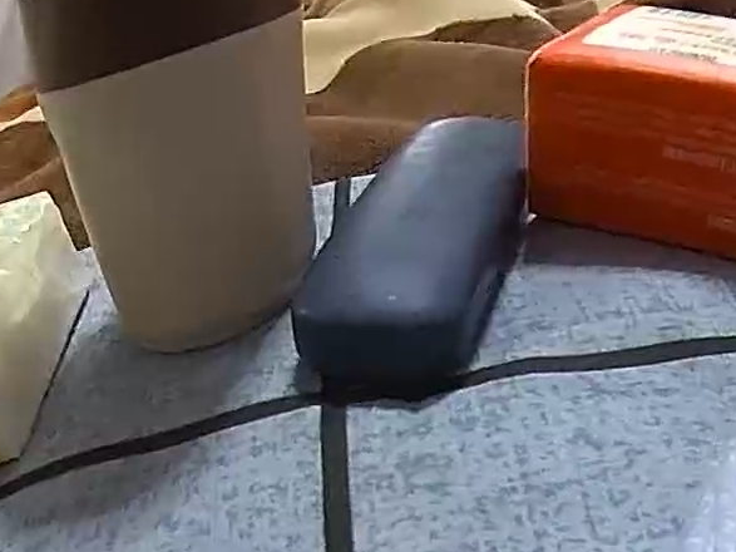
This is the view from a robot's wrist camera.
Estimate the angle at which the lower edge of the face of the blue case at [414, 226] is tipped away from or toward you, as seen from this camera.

toward by 59°

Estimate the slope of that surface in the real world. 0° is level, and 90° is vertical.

8°

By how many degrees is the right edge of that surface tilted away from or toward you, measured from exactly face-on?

toward by 1°

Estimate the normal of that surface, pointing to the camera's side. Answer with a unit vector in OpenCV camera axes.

(-0.06, -0.82, -0.57)

